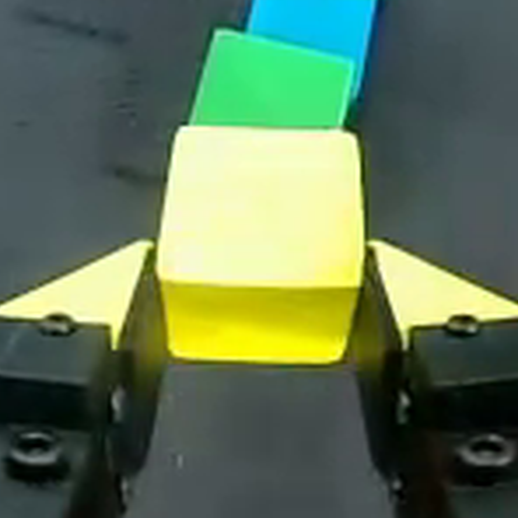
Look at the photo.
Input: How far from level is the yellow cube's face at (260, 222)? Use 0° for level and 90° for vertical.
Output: 31°.
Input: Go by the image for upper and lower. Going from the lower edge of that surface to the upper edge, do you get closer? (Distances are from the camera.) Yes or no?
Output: No.
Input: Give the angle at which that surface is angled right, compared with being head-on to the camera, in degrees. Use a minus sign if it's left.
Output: 2
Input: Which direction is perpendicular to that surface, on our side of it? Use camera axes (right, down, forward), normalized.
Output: [0.03, -0.49, -0.87]
